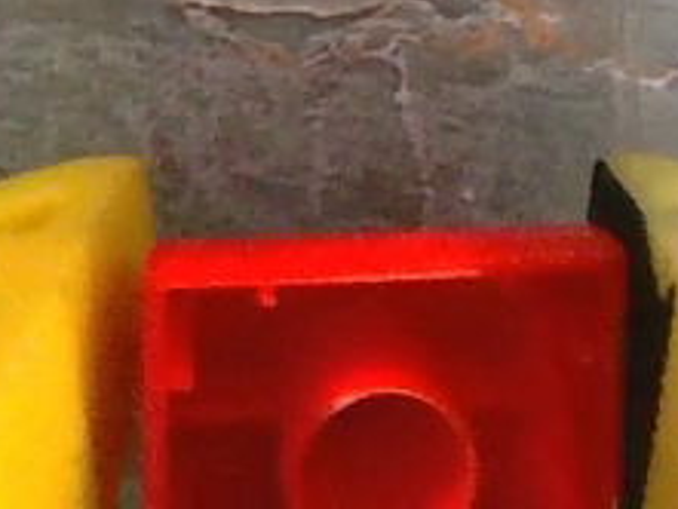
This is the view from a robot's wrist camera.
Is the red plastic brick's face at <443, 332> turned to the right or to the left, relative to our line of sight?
to the right

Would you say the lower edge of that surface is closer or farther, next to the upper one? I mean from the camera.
farther

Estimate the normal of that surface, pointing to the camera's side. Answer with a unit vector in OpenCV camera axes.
x=0.09, y=0.43, z=-0.90

